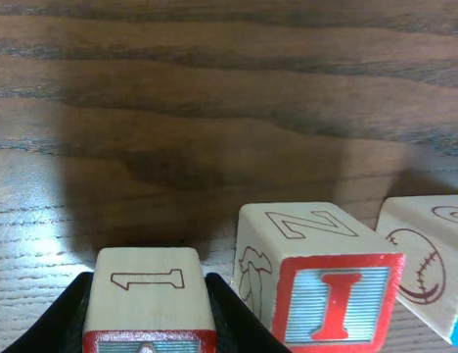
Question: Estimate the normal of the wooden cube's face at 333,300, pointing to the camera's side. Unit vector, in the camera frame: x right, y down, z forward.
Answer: x=0.25, y=0.29, z=-0.92

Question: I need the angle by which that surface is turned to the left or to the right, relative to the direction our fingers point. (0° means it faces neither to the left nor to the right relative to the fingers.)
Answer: Right by 1 degree.

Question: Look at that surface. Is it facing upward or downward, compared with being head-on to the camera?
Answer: Down.

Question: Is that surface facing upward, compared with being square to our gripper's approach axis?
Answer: Yes.

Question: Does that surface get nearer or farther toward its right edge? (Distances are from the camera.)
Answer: Farther.

